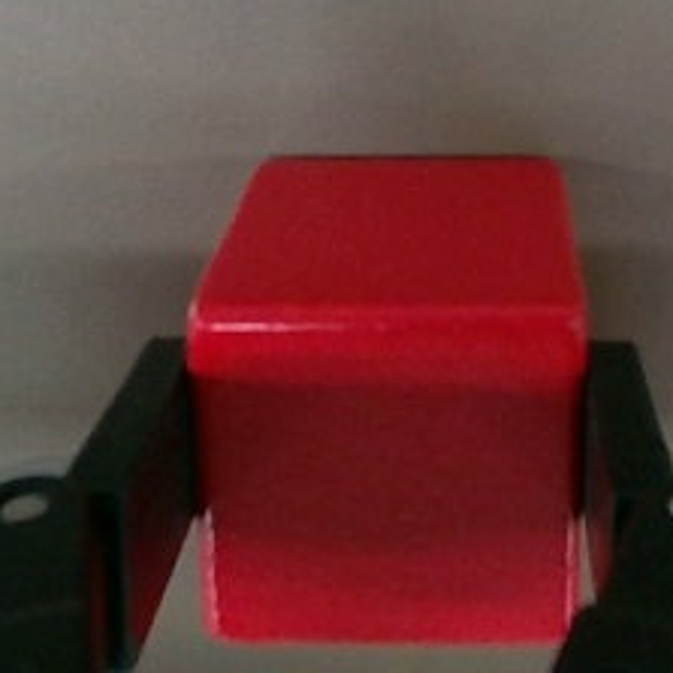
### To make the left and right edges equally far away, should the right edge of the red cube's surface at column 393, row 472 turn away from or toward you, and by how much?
turn it 4 degrees away from me

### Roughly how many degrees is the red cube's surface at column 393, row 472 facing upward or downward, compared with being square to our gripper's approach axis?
9 degrees downward

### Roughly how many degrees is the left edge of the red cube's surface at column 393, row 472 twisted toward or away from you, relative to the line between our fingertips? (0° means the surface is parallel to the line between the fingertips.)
0 degrees

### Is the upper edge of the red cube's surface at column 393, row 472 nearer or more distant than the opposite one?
nearer

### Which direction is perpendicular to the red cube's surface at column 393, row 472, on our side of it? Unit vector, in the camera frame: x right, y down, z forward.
(-0.10, 0.53, -0.84)

